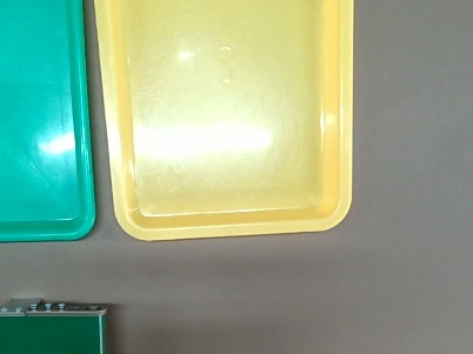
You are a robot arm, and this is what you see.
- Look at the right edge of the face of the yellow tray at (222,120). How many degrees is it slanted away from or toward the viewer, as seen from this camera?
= 5° away
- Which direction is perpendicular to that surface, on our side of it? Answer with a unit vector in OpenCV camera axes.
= [0.11, -0.02, -0.99]
